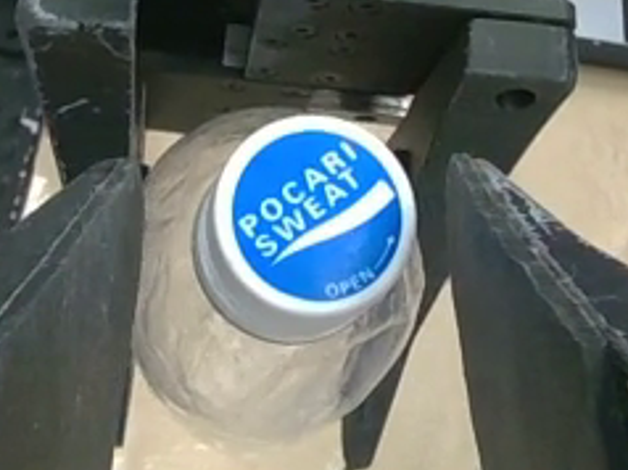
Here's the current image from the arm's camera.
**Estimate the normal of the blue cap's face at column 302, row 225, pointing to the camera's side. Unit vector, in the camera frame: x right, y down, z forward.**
(0.10, -0.17, -0.98)

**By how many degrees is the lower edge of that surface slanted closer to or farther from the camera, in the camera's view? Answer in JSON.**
{"direction": "closer", "degrees": 10}

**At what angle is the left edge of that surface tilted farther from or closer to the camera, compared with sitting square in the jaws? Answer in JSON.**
{"direction": "closer", "degrees": 5}

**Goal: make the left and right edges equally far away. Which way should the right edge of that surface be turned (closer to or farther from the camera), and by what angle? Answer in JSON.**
{"turn": "closer", "degrees": 5}

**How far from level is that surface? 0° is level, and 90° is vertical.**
10 degrees

